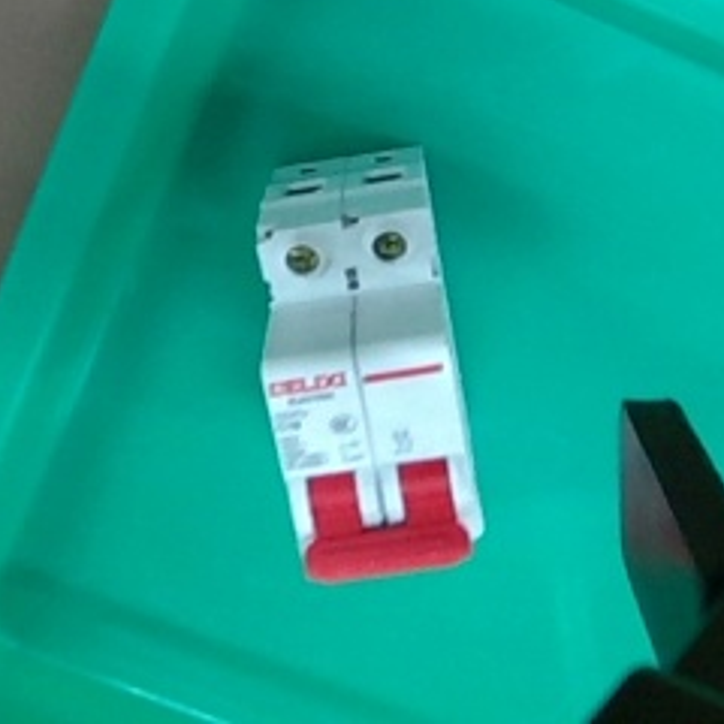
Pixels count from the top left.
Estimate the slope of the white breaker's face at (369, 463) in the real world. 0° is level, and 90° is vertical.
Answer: 8 degrees
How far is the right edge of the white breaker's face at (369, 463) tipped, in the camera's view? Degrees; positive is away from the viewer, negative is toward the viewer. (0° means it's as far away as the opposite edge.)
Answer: -3
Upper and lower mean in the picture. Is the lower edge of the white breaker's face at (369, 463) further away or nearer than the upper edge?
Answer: Further away
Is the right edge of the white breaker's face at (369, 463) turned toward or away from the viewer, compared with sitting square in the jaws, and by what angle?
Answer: Toward the viewer by 4 degrees
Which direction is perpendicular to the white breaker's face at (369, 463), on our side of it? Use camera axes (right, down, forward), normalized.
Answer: [-0.06, 0.38, -0.92]
